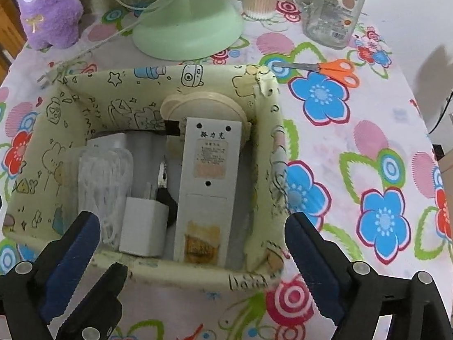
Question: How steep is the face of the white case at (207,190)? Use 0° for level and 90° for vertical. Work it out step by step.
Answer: Normal (right, down, forward): x=-0.02, y=0.02, z=-1.00
Up: x=0.02, y=-0.38, z=-0.93
Result: 23°

